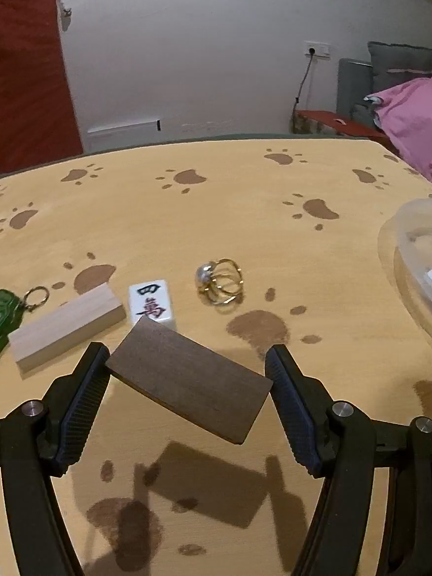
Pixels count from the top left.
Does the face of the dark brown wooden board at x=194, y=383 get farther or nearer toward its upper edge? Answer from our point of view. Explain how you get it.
Normal (right, down, forward): x=0.05, y=-0.59, z=-0.81
Result: farther
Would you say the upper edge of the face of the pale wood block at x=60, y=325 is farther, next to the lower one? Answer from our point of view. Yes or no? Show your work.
Normal (right, down, forward): x=0.01, y=-0.66, z=-0.75
Result: yes
